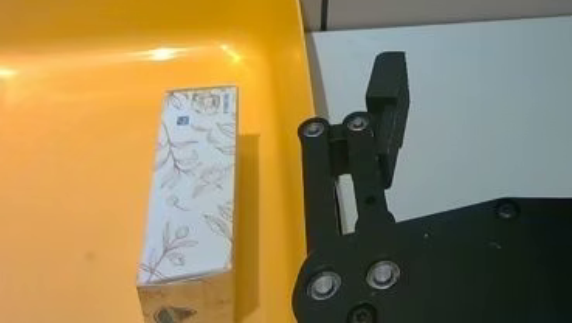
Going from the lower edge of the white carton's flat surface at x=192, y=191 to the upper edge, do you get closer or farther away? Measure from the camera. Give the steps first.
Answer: Normal (right, down, forward): [-0.02, -0.55, -0.83]
Result: farther away
